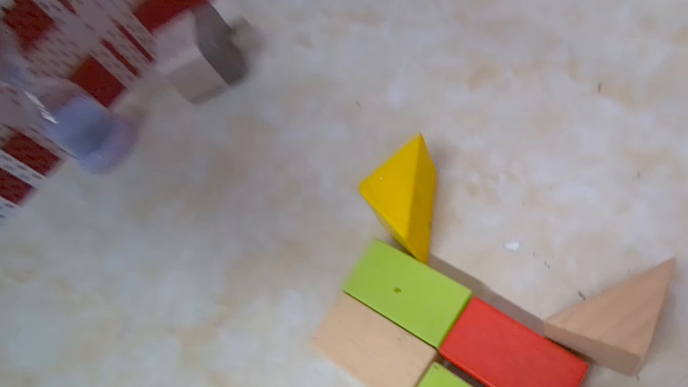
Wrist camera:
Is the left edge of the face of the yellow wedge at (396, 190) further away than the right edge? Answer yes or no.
Yes
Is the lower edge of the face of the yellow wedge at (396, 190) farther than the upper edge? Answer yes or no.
No
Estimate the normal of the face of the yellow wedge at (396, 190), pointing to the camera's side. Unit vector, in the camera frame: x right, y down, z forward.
(-0.41, -0.58, -0.70)
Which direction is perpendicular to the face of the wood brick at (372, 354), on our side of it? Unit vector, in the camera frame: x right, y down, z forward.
(-0.43, -0.59, -0.68)
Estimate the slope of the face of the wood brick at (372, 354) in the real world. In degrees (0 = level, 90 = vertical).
0°
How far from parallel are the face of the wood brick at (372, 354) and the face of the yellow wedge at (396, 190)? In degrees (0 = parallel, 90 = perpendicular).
2°
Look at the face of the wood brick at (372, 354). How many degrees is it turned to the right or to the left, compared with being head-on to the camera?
25° to the left
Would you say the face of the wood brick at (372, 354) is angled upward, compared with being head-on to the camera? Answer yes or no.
Yes
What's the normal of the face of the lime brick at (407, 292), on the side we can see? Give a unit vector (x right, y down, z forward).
(-0.44, -0.58, -0.69)
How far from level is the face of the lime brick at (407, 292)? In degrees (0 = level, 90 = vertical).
1°
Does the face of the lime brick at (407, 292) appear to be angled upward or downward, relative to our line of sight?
Upward
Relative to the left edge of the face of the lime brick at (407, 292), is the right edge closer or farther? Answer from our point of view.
Closer
